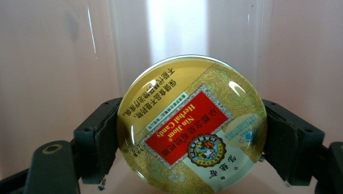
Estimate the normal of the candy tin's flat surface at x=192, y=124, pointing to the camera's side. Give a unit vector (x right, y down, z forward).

x=-0.04, y=0.23, z=-0.97

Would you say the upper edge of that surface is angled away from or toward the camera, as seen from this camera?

toward

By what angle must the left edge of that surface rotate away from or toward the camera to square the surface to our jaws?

turn it 3 deg toward the camera

